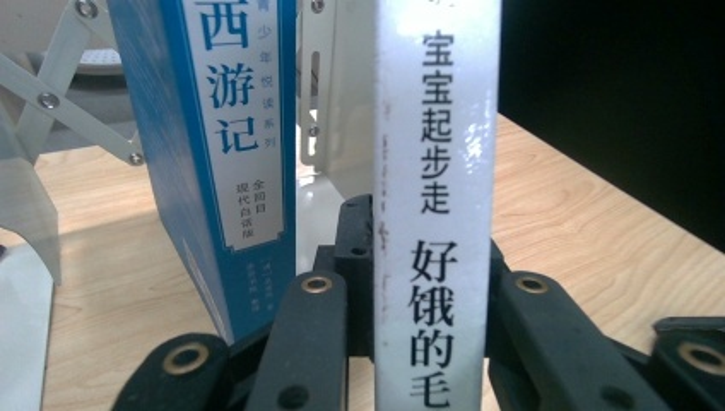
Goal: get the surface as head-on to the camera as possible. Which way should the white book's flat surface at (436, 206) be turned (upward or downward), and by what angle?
Turn it up by 11 degrees.

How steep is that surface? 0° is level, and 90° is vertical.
59 degrees.

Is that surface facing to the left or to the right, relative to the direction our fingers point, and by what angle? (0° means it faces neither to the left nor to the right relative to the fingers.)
Left by 1 degree.

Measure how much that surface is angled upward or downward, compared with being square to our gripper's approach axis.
Up by 7 degrees.

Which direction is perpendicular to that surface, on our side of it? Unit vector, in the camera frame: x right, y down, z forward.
(-0.02, 0.18, -0.98)

